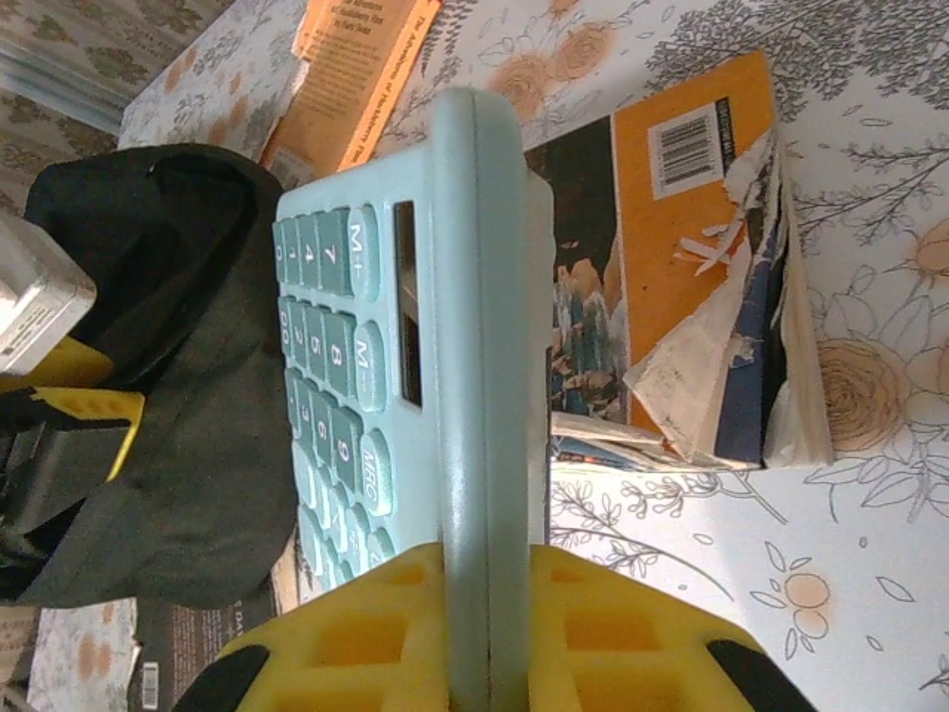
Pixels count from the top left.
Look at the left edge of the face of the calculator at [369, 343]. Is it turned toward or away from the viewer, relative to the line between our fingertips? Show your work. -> Normal (right, down, forward): x=-0.87, y=0.11, z=-0.48
Line between the fingertips: x=1.00, y=-0.02, z=-0.01
Result: away from the viewer
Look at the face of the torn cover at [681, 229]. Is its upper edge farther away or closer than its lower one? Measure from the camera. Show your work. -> Normal (right, down, forward): x=-0.65, y=-0.22, z=-0.72
Result: farther away
